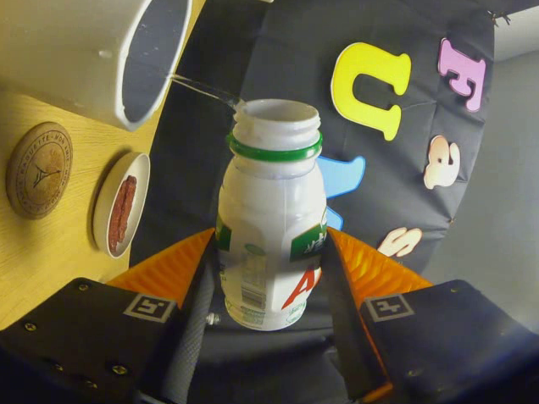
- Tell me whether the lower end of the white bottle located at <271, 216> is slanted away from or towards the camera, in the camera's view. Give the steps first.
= Ends: lower <262, 330>; upper <279, 99>
Axis, upper to lower (right, down, forward): [-0.05, 0.90, 0.44]
Result: Away from the camera.
